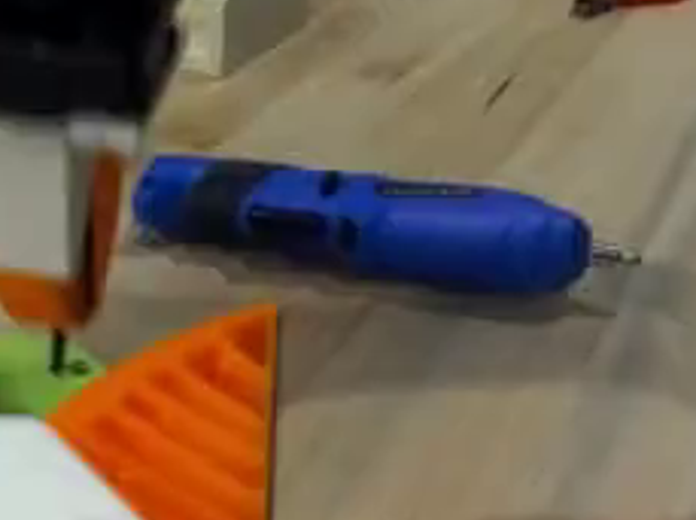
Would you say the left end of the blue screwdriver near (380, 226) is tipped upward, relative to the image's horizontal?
yes
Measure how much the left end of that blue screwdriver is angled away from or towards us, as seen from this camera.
away from us by 5 degrees
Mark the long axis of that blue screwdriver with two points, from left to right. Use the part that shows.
(135, 189) and (638, 266)
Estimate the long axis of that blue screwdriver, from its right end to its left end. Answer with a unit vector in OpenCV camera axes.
(-0.98, -0.16, 0.11)
